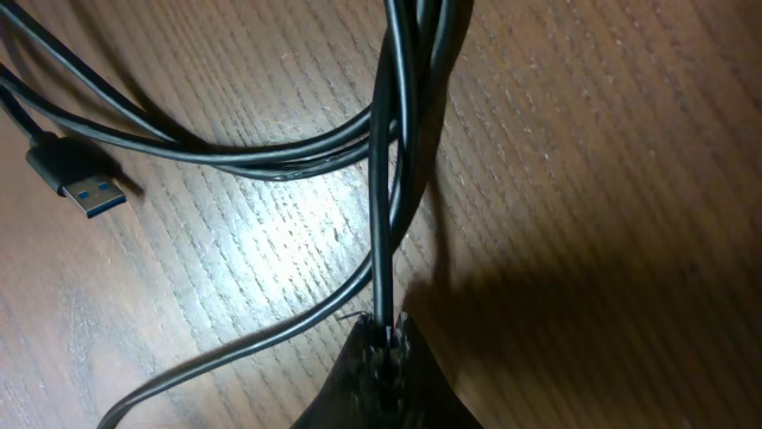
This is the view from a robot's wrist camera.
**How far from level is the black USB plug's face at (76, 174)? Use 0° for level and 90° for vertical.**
54°.

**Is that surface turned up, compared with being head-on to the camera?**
Yes.

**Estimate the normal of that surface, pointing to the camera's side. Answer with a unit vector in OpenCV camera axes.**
x=0.38, y=-0.42, z=-0.82

